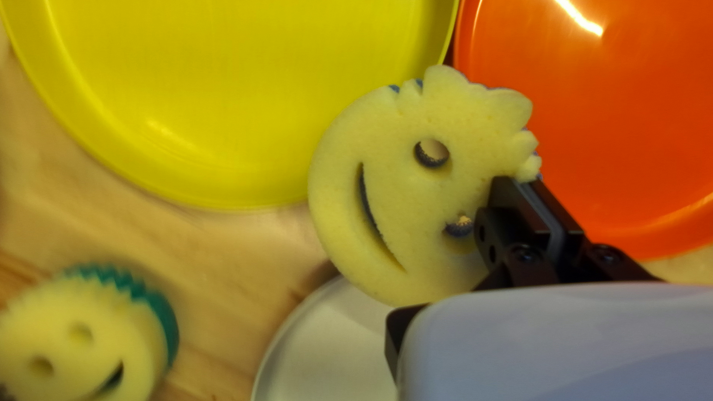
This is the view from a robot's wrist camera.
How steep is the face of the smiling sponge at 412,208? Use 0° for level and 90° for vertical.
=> 17°
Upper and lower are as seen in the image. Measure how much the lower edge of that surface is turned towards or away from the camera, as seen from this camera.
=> away from the camera by 20°
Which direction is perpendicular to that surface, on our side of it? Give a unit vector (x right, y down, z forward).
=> [-0.24, 0.32, -0.91]
